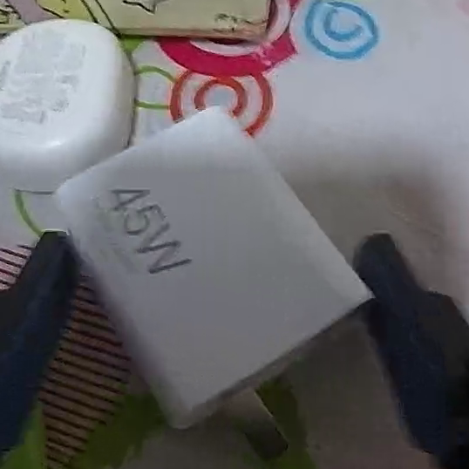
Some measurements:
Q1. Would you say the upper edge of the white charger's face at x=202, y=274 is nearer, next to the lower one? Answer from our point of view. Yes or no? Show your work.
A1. Normal (right, down, forward): x=-0.04, y=-0.38, z=-0.92
Result: No

